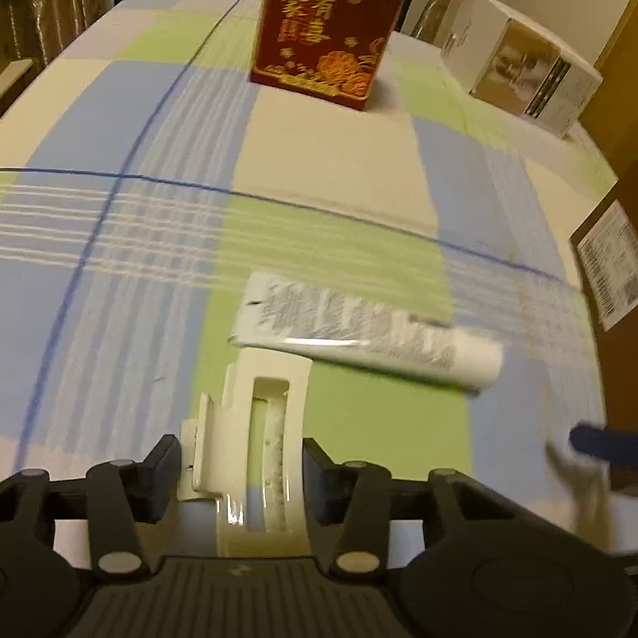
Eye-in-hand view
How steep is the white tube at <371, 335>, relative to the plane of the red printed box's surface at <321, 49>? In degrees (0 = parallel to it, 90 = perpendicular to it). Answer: 7°
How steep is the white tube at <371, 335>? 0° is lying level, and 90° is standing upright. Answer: 13°
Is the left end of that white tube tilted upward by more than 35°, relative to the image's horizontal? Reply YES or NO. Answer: NO
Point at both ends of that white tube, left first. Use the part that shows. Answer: <239, 303> and <500, 370>
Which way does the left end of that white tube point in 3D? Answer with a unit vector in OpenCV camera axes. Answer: (-0.97, -0.23, 0.08)
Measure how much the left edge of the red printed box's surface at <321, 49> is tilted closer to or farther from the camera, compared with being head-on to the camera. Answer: farther by 4°
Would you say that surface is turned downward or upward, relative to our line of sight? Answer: down
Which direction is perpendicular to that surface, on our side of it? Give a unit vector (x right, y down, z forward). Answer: (-0.11, 0.84, -0.54)
